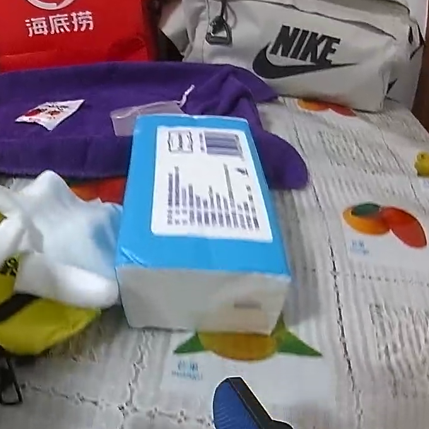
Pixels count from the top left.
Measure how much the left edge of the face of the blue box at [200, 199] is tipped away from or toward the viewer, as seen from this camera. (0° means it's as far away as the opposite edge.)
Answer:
7° toward
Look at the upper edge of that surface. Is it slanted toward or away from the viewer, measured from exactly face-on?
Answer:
Away
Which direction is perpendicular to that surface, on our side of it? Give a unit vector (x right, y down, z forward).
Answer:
x=0.11, y=-0.74, z=-0.66
